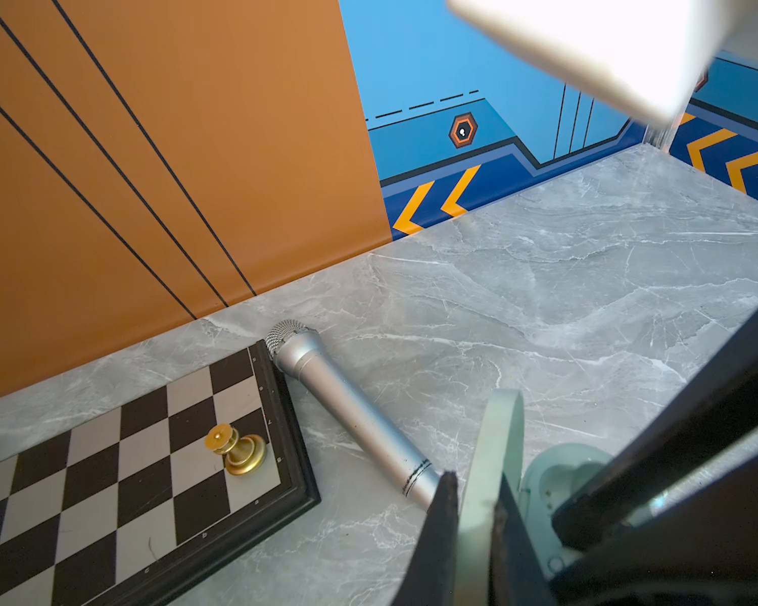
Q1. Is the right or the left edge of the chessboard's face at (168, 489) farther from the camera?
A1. left

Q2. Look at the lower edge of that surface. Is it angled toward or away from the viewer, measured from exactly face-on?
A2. toward

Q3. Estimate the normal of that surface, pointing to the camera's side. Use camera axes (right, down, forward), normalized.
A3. (-0.21, -0.64, -0.74)

